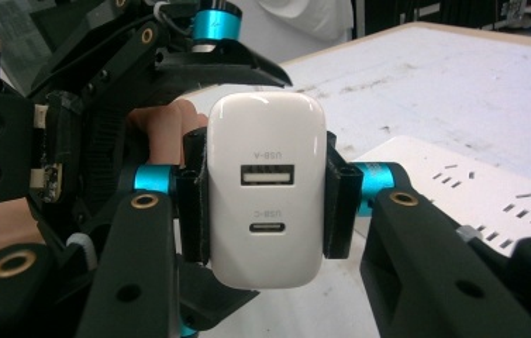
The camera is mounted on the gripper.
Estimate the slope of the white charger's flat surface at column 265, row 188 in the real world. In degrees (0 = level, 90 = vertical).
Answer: 63°
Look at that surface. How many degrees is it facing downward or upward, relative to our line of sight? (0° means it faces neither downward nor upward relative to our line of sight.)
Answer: 10° down
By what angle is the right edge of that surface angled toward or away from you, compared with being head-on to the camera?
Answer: 4° away
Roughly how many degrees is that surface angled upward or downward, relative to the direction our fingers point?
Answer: 12° up
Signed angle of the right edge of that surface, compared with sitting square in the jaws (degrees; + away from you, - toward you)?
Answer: -2
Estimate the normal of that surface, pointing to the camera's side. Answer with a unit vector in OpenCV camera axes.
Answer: [0.07, 0.11, -0.99]
